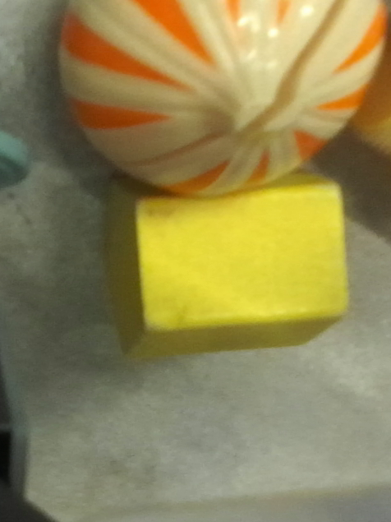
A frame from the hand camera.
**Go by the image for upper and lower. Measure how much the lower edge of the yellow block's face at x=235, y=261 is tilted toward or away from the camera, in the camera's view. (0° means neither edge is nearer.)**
2 deg toward

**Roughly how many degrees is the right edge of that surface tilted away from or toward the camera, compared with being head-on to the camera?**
17 deg away

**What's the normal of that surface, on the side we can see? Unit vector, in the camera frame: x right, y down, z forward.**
x=0.25, y=-0.04, z=-0.97

